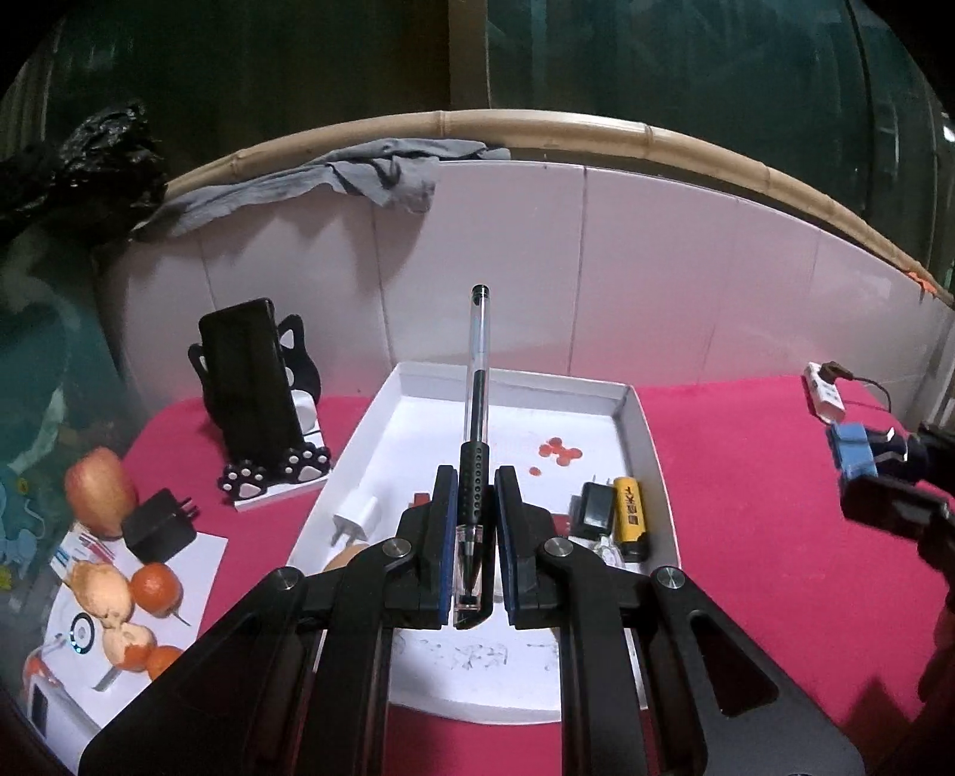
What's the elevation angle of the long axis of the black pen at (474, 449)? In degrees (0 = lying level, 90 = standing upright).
14°
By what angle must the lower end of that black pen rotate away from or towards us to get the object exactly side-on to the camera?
Turn it away from us by 37°
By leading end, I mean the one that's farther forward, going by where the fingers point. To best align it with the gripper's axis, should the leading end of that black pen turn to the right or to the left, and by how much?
Turn it to the left by 3°
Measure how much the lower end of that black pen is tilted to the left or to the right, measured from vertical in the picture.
To the left by 2°
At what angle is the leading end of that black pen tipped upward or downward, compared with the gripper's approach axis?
Upward by 36°
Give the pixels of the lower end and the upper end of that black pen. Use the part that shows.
(467, 611) and (480, 285)
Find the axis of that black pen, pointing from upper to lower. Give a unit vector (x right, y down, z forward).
(-0.03, 0.77, -0.63)
